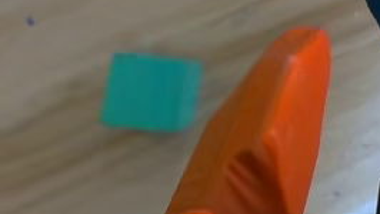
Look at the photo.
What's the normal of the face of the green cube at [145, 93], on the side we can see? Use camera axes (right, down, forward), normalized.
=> [-0.20, 0.04, -0.98]
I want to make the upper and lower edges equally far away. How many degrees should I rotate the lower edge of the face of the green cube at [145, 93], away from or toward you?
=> Turn it 1 degree toward me.
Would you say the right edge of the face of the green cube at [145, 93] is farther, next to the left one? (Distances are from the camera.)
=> No.
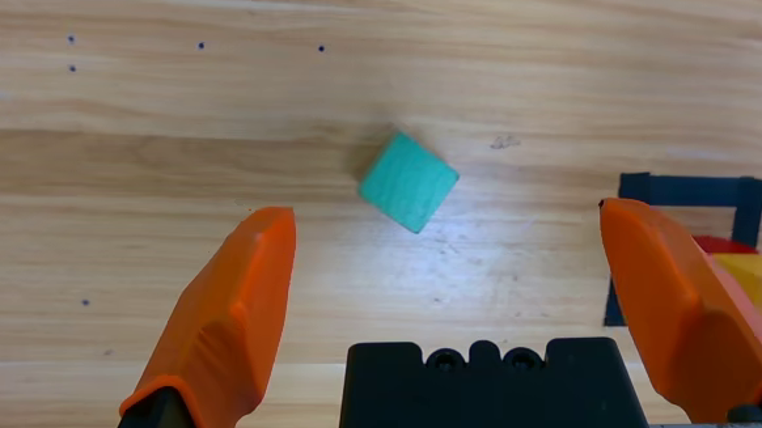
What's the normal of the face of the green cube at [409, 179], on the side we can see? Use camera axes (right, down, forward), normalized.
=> [0.01, 0.17, -0.98]
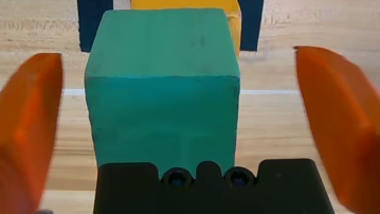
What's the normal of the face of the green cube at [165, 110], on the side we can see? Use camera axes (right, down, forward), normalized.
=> [0.07, 0.60, -0.80]
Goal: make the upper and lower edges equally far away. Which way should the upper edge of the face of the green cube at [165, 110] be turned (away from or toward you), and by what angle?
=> Turn it 37 degrees away from me.
